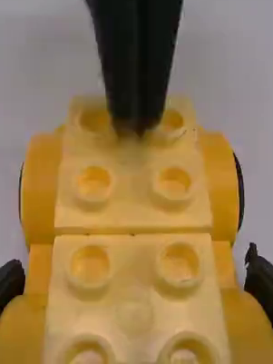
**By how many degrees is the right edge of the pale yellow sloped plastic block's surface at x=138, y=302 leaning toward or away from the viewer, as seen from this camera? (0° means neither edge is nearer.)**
0 degrees.

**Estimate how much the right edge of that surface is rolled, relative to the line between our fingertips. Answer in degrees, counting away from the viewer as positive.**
0

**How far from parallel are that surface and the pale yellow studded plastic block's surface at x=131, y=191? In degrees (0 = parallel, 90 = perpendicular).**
1 degree.

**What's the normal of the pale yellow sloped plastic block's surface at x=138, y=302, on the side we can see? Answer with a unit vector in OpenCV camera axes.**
[0.00, -0.44, -0.90]

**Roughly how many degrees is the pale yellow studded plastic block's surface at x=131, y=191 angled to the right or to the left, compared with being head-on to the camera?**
1 degree to the right.

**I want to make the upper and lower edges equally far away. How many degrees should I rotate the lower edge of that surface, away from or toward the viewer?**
Turn it 25 degrees away from the viewer.

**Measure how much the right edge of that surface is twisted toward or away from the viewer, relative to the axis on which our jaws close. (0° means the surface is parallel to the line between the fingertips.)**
1 degree away from the viewer.

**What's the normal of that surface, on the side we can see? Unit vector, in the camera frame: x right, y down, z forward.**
[0.02, -0.45, -0.89]

